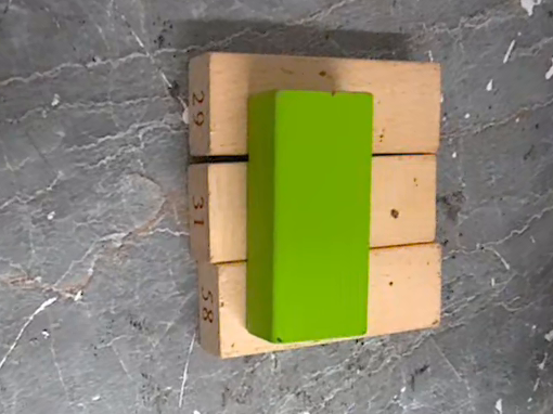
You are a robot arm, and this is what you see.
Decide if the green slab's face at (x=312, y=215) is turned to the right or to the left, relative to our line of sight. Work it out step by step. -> Normal (right, down, forward): x=0.49, y=0.03, z=-0.87
Result: to the right
